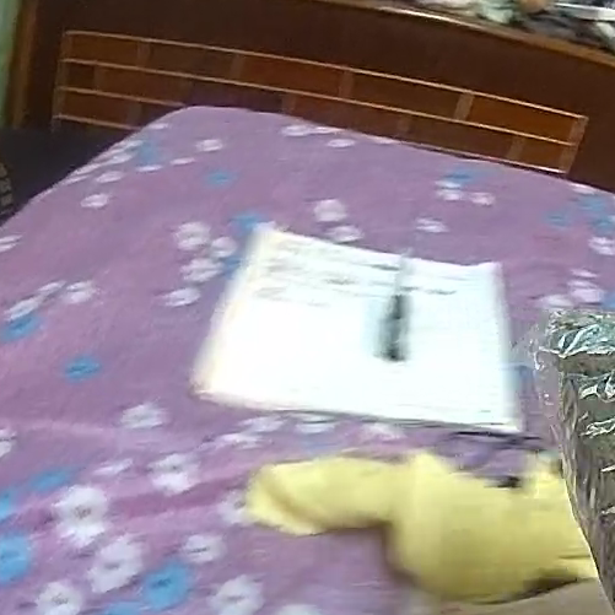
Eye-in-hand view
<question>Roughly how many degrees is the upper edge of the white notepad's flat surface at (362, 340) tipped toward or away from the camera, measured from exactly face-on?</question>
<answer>58° away</answer>
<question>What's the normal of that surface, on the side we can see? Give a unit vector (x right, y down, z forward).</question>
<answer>(0.10, -0.86, -0.50)</answer>
